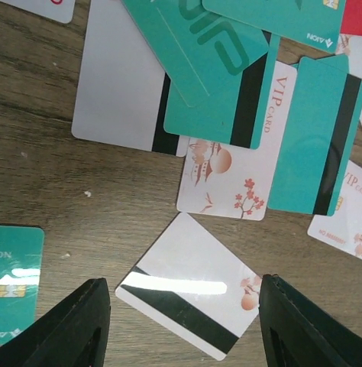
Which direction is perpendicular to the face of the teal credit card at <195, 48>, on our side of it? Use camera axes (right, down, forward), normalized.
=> x=0.35, y=0.17, z=-0.92
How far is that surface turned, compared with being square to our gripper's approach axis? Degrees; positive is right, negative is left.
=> 21
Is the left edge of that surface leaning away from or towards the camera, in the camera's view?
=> Towards the camera
